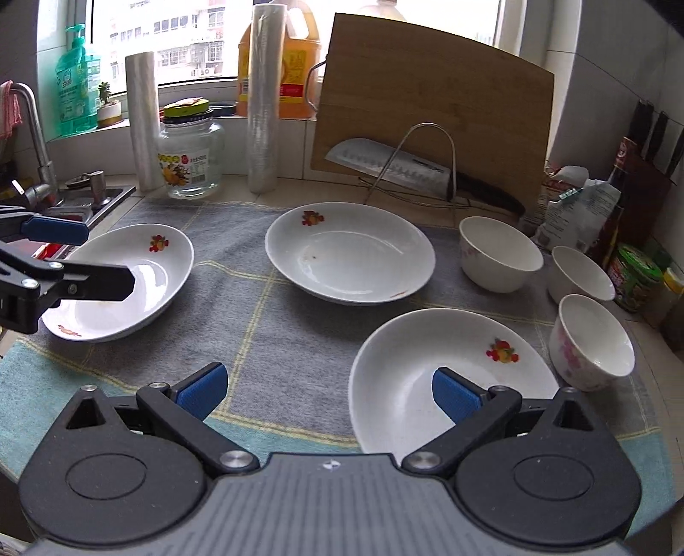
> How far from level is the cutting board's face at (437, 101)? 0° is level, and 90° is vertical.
71°.
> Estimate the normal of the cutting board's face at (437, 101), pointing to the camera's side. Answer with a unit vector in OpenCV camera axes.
(-0.05, 0.35, -0.94)
